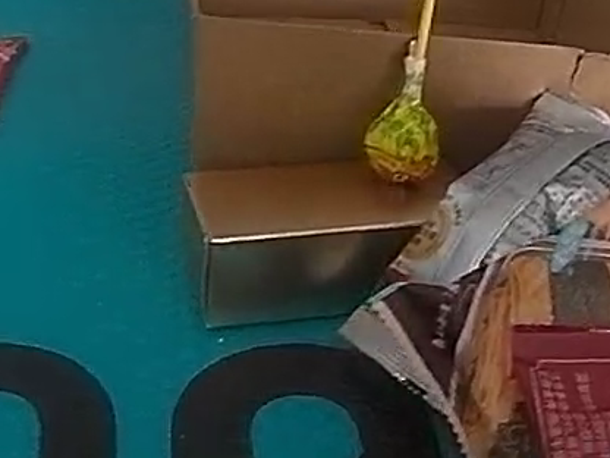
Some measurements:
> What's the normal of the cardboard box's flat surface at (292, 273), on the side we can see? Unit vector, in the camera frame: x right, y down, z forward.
x=0.28, y=0.51, z=-0.81
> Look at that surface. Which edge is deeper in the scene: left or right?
Right
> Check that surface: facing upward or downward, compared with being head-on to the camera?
Down
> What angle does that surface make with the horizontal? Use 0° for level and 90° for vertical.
88 deg
